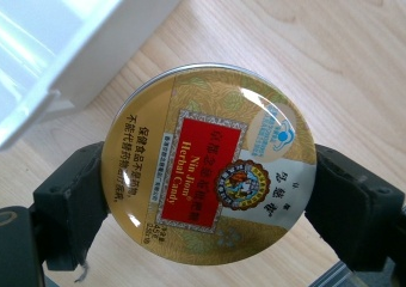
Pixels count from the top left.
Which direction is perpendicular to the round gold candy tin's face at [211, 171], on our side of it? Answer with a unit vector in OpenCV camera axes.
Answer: x=0.07, y=0.26, z=-0.96
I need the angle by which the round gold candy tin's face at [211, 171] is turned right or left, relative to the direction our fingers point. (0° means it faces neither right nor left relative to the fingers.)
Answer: Left by 1°.
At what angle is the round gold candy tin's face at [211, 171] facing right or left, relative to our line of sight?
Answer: Right by 6°.
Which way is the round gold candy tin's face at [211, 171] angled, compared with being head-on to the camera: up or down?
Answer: Down.
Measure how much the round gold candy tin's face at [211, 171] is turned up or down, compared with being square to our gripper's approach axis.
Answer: Up by 3°.
